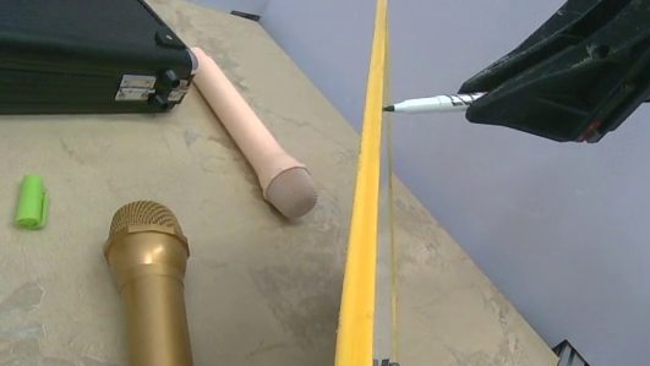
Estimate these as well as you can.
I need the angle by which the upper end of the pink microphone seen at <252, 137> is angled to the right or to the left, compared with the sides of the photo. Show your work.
Ends: upper <190, 49>; lower <305, 213>
Result: 35 deg to the left

